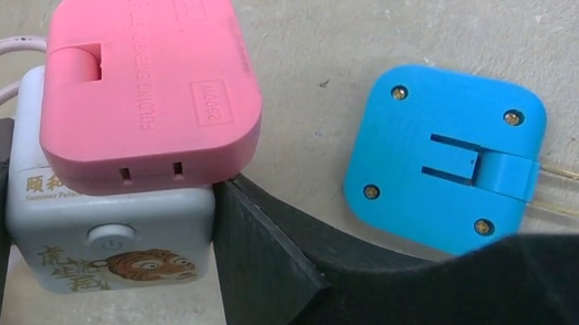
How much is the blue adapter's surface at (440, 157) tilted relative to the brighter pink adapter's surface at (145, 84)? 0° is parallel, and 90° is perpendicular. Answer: 31°
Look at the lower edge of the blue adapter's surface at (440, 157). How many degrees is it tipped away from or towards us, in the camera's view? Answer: 4° towards
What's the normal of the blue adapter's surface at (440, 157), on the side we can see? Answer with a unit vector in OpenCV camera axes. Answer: x=-0.15, y=-0.05, z=-0.99
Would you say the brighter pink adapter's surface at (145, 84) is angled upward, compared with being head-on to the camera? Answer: yes
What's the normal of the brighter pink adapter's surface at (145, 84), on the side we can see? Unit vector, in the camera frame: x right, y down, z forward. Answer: x=0.11, y=-0.51, z=-0.85
